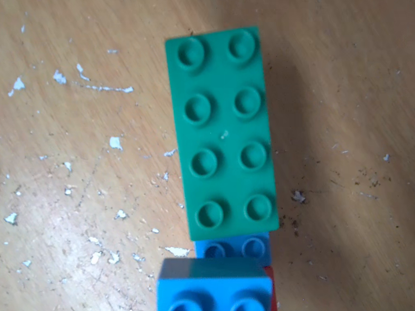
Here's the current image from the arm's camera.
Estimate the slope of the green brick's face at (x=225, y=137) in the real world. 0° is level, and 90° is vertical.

3 deg

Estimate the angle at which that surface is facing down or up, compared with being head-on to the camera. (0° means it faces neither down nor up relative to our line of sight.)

14 deg up

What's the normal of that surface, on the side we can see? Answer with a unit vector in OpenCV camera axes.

x=0.05, y=-0.19, z=-0.98

